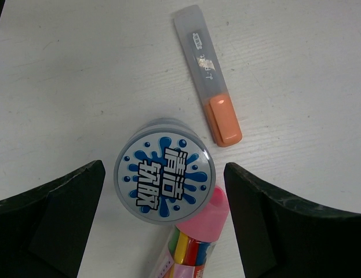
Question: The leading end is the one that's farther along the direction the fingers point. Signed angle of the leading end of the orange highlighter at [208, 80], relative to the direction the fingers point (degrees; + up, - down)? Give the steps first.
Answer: Ends: upper [185, 8]; lower [229, 145]
Axis, lower to upper (right, down, forward): x=-0.33, y=-0.94, z=-0.12
Fingers: x=-0.02, y=-0.77, z=0.64
Result: 46

